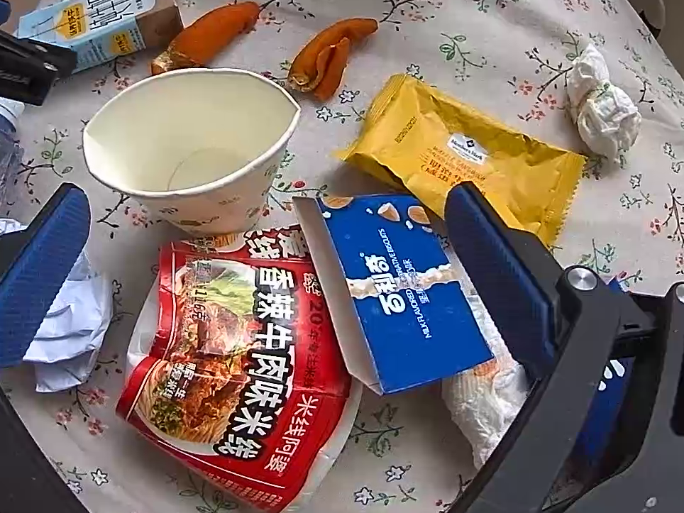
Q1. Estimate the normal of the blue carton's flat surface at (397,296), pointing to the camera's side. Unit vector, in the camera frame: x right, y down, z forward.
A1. x=0.39, y=-0.55, z=-0.74

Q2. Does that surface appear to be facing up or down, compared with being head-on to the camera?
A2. up

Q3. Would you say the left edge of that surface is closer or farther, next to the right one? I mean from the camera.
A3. closer

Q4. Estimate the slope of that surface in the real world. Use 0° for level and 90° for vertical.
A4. 31°

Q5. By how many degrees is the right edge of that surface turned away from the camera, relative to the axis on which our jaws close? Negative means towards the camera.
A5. 17

